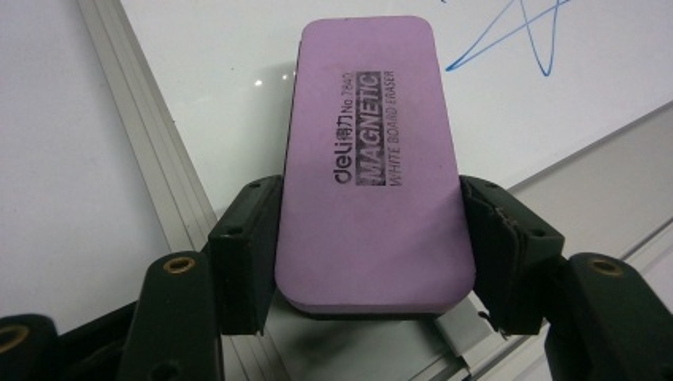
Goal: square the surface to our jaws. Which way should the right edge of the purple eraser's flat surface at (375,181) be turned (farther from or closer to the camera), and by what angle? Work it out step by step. Normal (right, down, forward): [0.01, -0.46, -0.89]
Line between the fingertips: [1.00, 0.00, 0.00]
Result: 0°
